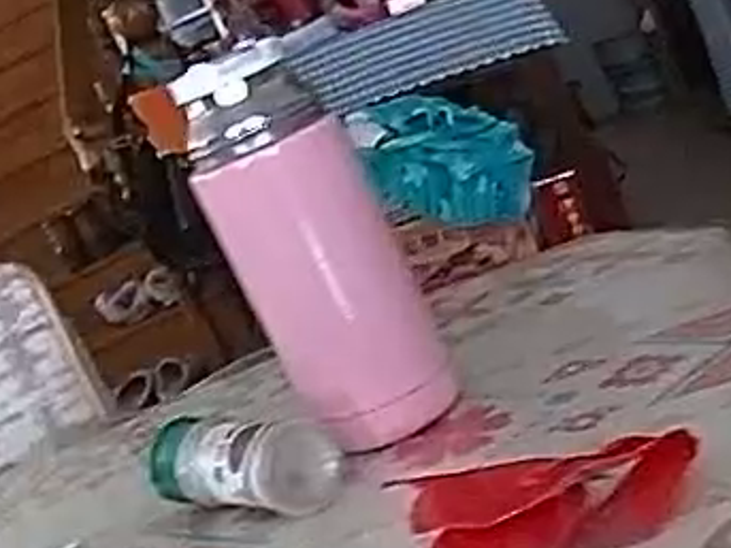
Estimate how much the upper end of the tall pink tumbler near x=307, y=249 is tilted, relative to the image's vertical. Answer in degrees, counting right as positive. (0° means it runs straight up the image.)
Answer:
-27
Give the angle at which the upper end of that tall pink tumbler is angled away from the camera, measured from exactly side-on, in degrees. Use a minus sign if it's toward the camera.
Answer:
-8
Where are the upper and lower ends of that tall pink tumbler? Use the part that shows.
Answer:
x=212, y=62 and x=400, y=437
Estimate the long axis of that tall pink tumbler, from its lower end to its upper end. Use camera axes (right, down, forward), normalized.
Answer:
[-0.42, -0.89, -0.17]
